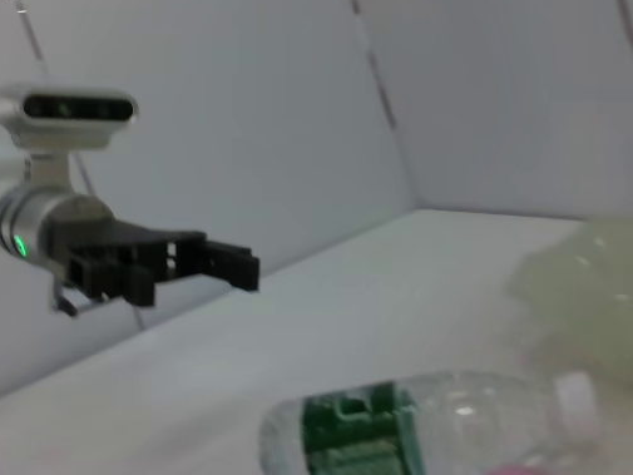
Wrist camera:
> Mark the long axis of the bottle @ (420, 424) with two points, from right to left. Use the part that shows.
(597, 411) and (258, 435)
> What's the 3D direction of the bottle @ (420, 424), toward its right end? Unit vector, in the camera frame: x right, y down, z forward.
(0.98, -0.14, -0.15)
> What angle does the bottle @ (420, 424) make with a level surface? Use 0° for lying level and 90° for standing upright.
9°.
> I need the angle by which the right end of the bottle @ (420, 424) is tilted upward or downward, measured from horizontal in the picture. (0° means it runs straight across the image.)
4° up.
